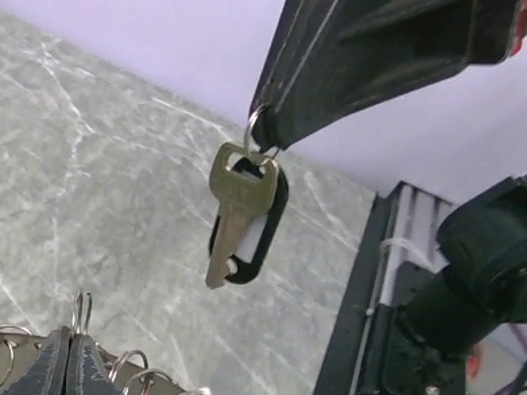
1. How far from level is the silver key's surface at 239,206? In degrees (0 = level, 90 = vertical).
78 deg
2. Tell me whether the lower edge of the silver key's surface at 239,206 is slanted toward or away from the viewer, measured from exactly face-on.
Away from the viewer
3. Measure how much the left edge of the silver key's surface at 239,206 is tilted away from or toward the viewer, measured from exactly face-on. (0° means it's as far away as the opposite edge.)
20 deg away from the viewer
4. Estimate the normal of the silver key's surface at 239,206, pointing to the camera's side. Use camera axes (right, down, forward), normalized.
x=-0.29, y=0.18, z=-0.94
